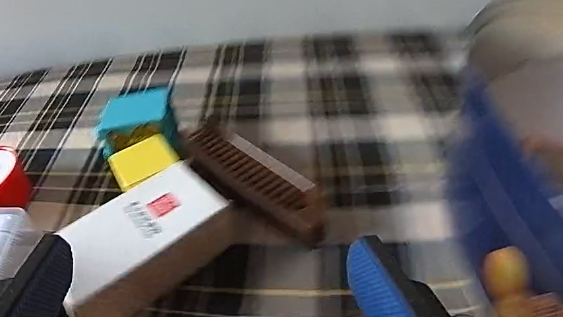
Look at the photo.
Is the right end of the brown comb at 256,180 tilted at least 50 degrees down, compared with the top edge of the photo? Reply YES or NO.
NO
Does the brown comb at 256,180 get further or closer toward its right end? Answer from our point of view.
Closer
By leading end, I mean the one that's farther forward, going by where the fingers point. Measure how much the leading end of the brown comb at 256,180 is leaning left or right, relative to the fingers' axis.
39 degrees left
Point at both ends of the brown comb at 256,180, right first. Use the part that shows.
328,232 and 184,128
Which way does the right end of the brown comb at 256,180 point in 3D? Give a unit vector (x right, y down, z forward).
(0.72, 0.46, -0.51)
